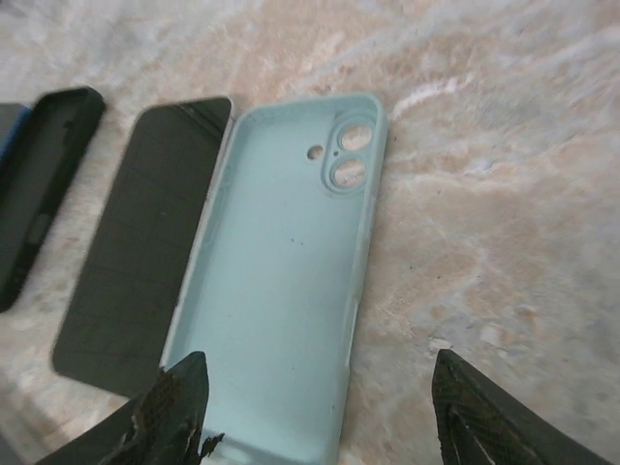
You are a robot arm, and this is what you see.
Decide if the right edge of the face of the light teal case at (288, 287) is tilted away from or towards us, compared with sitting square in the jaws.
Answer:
towards
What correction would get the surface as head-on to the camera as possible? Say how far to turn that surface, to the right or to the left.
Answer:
turn it 26 deg right
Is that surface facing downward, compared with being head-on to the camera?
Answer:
nope
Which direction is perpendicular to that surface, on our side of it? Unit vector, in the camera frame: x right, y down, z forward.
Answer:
[-0.38, -0.36, -0.85]
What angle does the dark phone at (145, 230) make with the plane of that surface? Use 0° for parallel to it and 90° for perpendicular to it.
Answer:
2 deg
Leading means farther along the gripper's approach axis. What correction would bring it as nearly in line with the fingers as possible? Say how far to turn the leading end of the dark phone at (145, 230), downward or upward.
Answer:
turn it 48 deg down
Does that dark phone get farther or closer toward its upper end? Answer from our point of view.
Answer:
farther
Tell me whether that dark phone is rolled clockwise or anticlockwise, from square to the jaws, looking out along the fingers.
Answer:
clockwise
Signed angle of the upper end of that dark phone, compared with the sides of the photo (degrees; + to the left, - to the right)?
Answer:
-19
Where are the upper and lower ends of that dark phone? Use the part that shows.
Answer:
(195, 84) and (91, 390)
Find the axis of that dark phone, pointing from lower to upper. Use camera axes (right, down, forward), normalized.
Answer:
[0.21, -0.94, 0.27]
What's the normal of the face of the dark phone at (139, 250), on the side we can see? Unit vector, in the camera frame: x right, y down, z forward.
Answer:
[-0.39, -0.33, -0.86]
